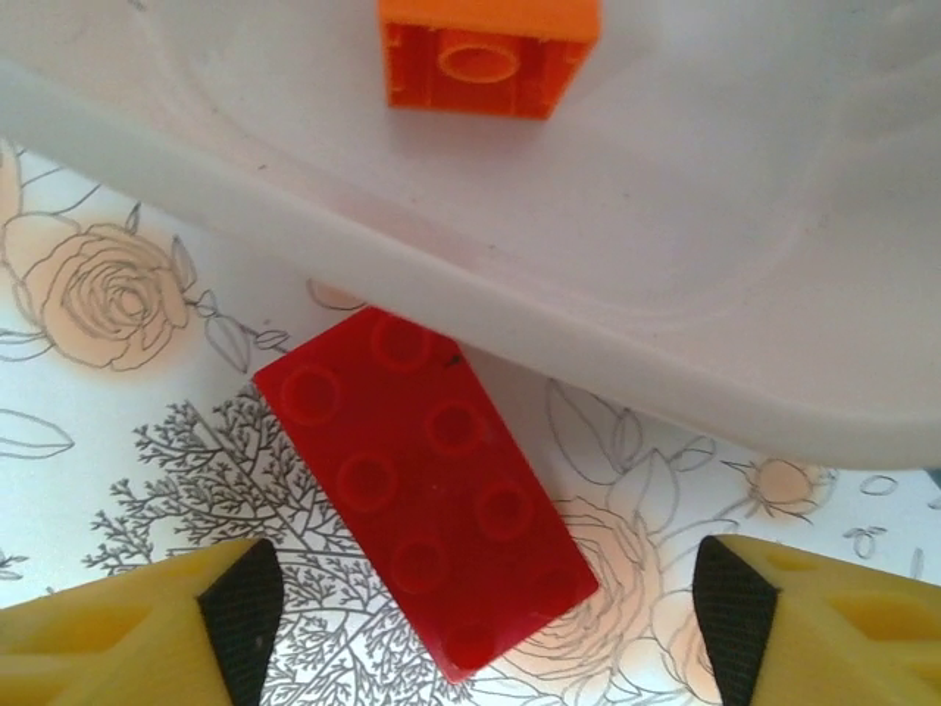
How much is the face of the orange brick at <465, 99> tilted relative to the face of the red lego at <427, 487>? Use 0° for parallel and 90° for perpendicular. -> 84°.
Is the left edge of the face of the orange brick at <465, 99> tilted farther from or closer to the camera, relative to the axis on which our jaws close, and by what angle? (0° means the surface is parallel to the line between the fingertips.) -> Farther by 3°.
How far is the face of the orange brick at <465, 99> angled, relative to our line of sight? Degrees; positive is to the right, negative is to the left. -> -5
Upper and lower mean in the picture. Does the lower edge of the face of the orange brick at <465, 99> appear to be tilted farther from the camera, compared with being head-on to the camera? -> Yep.
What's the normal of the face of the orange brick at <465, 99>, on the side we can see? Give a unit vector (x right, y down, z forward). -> [-0.04, 1.00, -0.07]
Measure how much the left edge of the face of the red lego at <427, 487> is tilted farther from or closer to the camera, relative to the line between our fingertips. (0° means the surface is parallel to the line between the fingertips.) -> Closer by 9°.
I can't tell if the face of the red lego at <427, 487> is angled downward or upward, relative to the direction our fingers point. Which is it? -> Up.
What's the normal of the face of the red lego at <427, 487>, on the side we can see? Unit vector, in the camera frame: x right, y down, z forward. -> [0.14, 0.03, -0.99]
